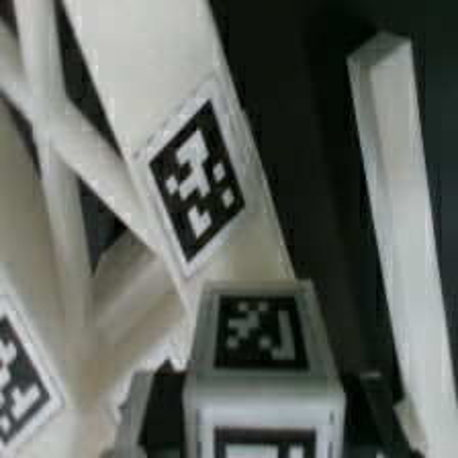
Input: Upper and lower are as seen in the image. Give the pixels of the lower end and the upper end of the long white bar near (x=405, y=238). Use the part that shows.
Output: (x=439, y=457) and (x=374, y=38)
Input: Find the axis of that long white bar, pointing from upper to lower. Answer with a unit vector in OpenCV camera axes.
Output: [0.42, 0.84, 0.35]
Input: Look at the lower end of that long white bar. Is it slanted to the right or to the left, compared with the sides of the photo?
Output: Right
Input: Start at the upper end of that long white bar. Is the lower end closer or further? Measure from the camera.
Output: Further
